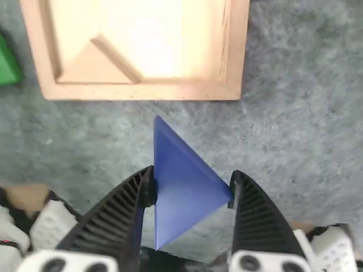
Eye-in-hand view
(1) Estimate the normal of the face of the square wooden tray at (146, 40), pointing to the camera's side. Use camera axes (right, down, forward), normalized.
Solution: [-0.02, 0.47, -0.88]
